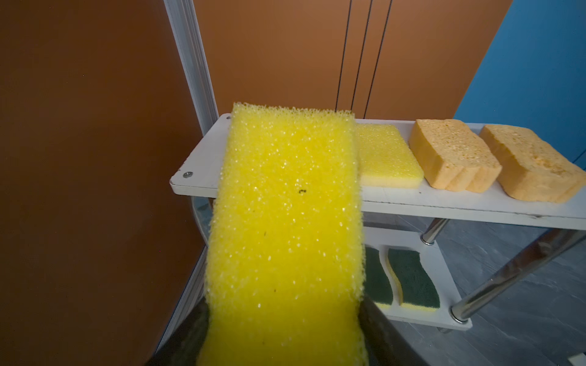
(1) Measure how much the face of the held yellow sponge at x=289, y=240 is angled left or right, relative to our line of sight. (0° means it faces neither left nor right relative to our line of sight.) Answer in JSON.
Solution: {"direction": "right", "degrees": 4}
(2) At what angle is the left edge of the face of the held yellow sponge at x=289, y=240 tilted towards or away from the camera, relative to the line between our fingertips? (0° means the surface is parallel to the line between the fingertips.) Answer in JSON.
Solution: {"direction": "towards", "degrees": 3}
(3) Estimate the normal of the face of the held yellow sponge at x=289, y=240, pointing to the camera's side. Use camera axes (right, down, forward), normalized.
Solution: (0.09, -0.37, -0.93)
